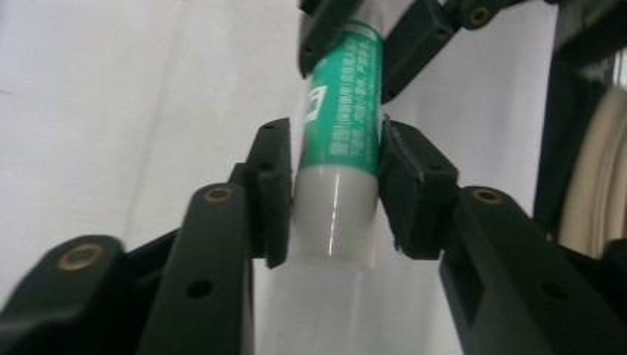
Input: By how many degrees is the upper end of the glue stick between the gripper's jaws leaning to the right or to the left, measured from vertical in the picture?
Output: 7 degrees to the right
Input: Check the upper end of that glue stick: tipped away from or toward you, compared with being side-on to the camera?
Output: away from me
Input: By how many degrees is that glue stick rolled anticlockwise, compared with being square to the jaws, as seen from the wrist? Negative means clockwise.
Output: -10
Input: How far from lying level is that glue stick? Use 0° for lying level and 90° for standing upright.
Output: 13 degrees
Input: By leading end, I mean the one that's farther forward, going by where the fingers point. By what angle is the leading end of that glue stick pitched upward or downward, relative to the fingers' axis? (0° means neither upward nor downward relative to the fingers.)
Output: 53 degrees upward
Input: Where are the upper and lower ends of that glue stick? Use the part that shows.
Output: (x=359, y=0) and (x=325, y=263)
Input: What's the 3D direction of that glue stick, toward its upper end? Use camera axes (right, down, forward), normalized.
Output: (0.14, -0.93, 0.33)
